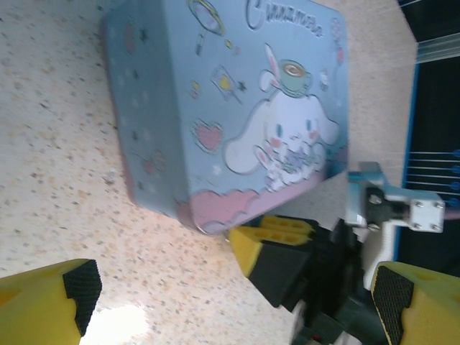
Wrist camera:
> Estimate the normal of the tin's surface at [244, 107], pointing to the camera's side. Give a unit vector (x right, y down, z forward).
(0.69, 0.07, -0.72)
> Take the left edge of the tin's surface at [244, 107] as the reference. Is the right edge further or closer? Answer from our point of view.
Further
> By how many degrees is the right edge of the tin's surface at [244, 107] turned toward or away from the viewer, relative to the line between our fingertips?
Away by 45 degrees
